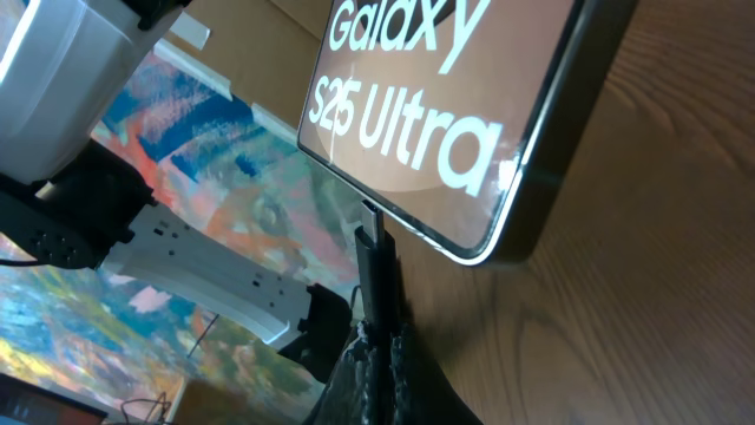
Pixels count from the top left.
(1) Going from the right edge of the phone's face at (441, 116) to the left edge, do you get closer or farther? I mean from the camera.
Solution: Farther.
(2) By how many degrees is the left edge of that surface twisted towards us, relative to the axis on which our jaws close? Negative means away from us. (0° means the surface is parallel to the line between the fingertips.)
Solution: -56
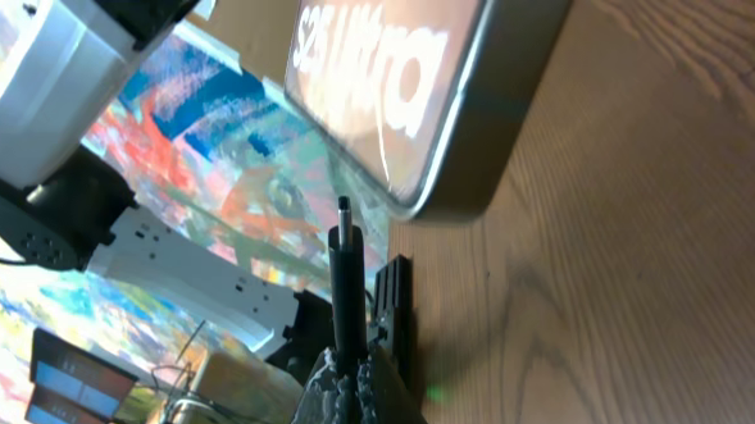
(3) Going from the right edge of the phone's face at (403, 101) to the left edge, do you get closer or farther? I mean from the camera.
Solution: Farther.
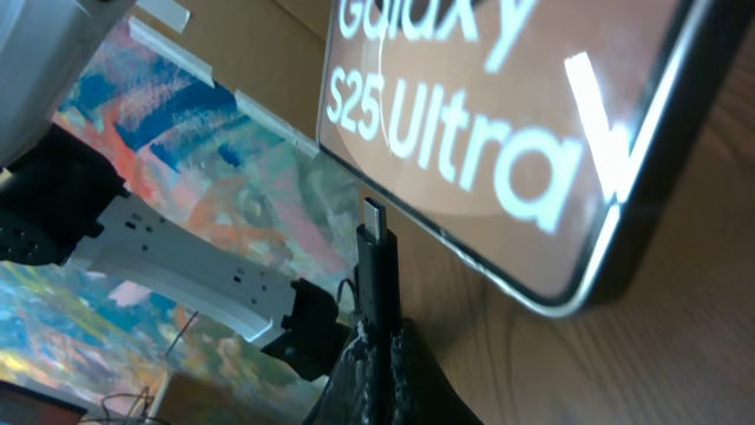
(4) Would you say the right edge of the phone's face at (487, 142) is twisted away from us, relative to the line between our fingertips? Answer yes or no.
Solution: No.
